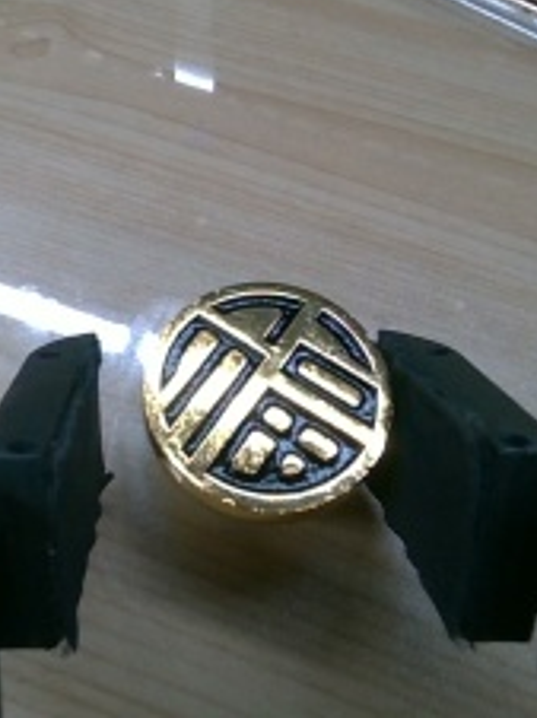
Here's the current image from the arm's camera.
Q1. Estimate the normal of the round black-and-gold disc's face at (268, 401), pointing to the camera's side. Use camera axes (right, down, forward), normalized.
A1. x=0.09, y=-0.38, z=-0.92

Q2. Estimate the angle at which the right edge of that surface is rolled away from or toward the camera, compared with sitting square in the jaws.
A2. toward by 2°

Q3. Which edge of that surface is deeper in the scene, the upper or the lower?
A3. upper

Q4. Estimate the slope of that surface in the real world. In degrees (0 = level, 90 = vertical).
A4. 3°

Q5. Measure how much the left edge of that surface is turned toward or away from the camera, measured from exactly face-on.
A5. toward by 6°

